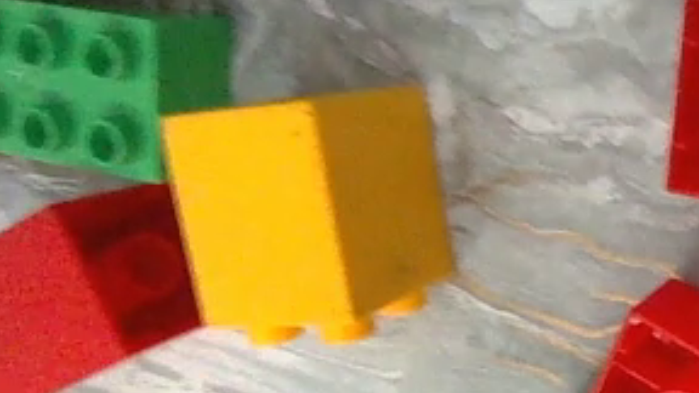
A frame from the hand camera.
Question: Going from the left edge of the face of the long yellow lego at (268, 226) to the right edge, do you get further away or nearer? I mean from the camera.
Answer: Nearer.

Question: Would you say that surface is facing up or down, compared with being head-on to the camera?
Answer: Down.

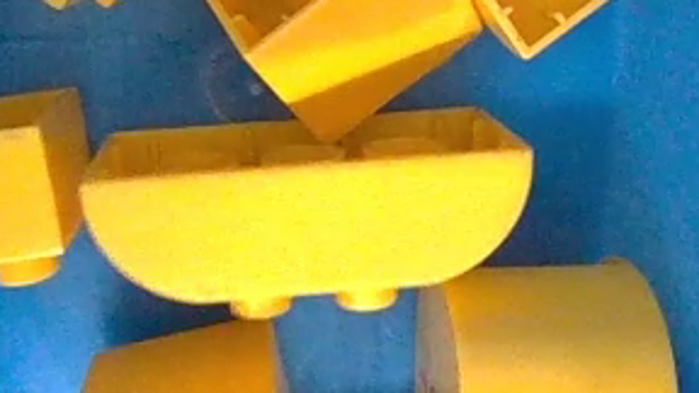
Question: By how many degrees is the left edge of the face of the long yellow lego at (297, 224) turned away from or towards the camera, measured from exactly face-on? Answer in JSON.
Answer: {"direction": "towards", "degrees": 3}

